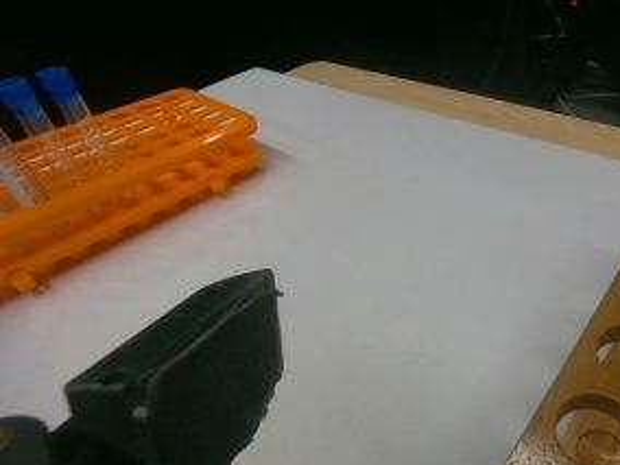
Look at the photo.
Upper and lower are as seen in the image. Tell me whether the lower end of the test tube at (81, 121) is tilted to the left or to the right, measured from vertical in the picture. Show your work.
Ends: lower (109, 170); upper (49, 67)
Result: Right.
